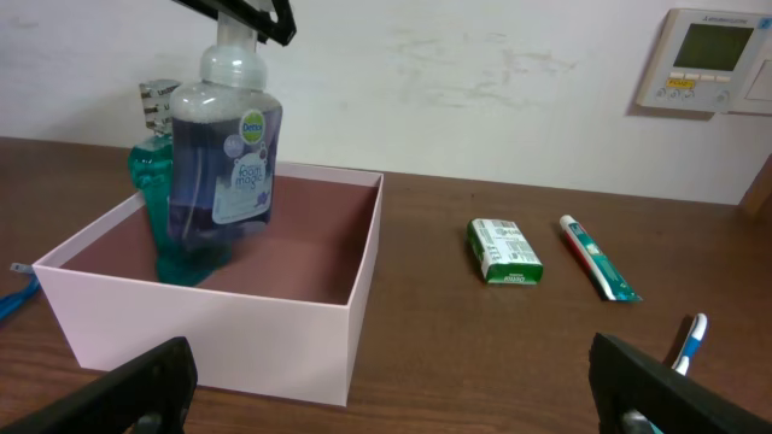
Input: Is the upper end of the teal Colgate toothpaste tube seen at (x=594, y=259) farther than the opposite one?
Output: yes
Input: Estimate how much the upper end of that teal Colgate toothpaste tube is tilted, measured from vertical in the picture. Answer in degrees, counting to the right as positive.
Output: -37
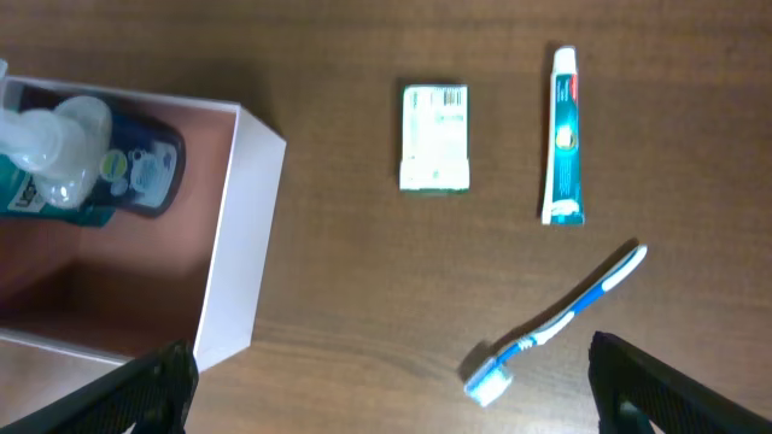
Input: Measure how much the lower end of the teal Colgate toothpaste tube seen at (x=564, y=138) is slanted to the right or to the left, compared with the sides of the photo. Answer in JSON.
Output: {"direction": "none", "degrees": 0}
